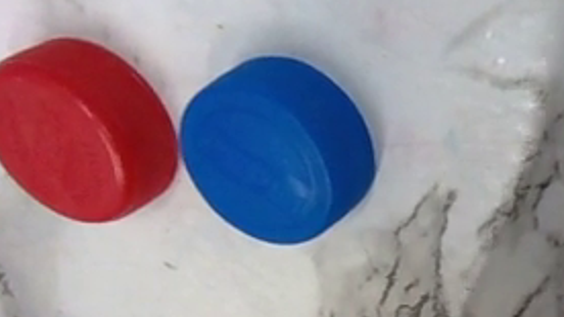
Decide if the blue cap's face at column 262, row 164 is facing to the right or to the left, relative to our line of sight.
left

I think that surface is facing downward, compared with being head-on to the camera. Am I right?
yes

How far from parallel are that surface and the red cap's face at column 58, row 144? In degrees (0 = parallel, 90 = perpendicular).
1 deg

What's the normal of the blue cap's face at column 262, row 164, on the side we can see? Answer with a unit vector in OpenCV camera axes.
x=-0.50, y=0.40, z=-0.77

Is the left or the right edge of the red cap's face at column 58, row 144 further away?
left

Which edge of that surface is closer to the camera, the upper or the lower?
upper

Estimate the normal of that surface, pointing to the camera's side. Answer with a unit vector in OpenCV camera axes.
x=-0.49, y=0.42, z=-0.76

